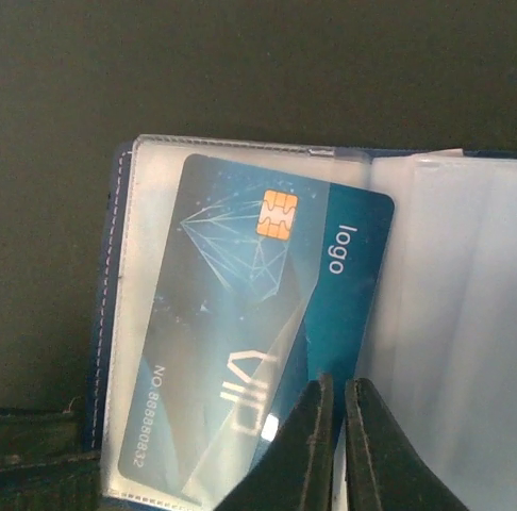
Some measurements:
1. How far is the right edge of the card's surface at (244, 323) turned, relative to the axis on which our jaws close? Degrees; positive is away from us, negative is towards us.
-12
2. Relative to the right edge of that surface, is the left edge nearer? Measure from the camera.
no
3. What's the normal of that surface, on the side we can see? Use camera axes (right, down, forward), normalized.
x=-0.38, y=-0.03, z=-0.92
